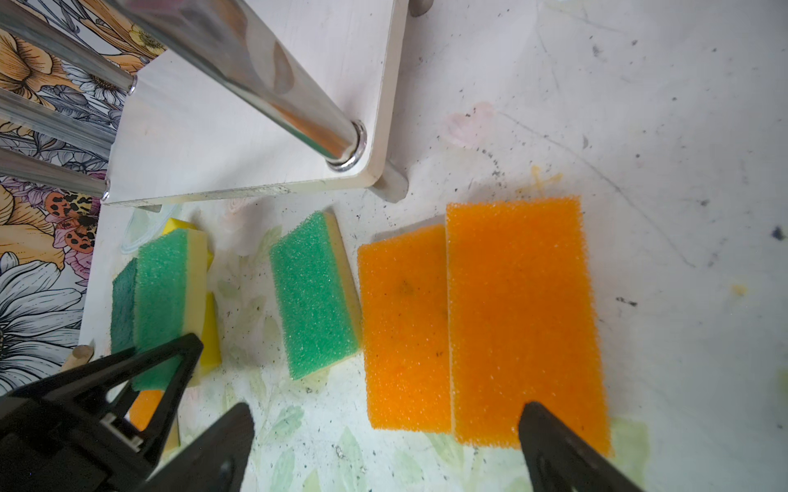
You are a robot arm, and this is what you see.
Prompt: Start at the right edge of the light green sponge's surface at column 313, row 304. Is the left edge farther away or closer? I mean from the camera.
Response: Farther away.

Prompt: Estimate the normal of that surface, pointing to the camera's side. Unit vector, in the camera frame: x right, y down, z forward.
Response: [-0.48, -0.21, -0.85]

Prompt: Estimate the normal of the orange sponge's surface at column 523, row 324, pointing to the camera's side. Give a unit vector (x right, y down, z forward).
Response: [-0.23, -0.24, -0.94]

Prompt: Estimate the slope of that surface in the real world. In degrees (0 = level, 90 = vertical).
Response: 16°.

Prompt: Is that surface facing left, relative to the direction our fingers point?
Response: Yes.

